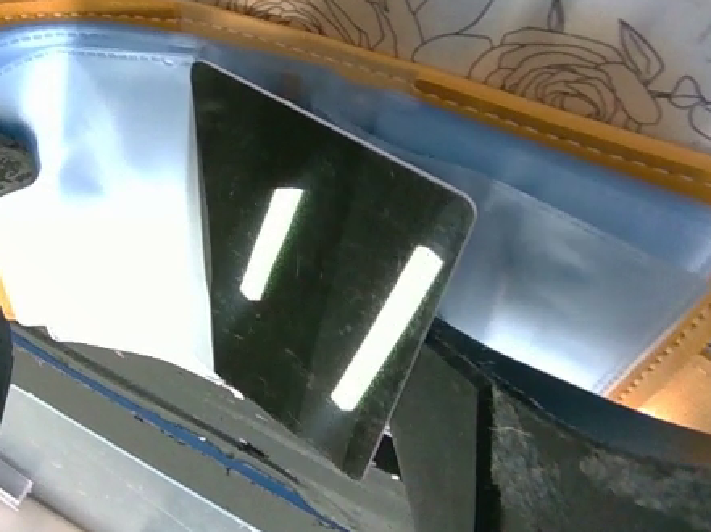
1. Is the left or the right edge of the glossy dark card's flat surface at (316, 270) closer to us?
Right.
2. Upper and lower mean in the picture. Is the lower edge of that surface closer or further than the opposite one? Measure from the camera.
Further.
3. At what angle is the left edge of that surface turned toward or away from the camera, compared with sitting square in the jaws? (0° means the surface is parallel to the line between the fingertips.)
Away by 42 degrees.
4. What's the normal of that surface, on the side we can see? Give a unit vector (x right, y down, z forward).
x=-0.52, y=0.46, z=-0.72
